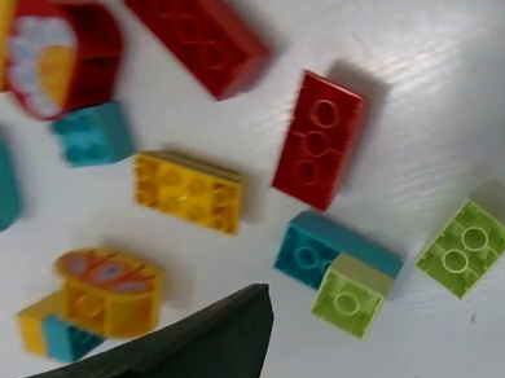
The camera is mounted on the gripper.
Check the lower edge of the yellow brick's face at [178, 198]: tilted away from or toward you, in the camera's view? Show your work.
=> Normal (right, down, forward): x=-0.49, y=0.28, z=-0.82
Result: Away from me
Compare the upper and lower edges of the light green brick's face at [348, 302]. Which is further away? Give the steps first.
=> Normal (right, down, forward): x=-0.48, y=0.23, z=-0.85
Result: The lower edge
